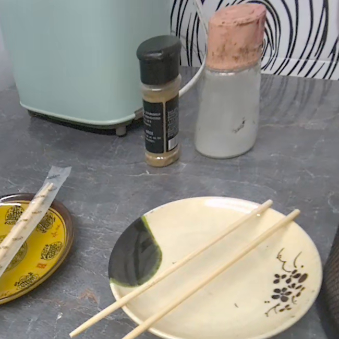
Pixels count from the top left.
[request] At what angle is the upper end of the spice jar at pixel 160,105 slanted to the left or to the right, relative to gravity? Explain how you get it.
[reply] Ends: upper 156,36; lower 164,166
Axis, lower to upper (right, down, forward): x=-0.08, y=-0.84, z=-0.54
Up: x=-0.05, y=-0.87, z=-0.50
Result: To the left by 2 deg
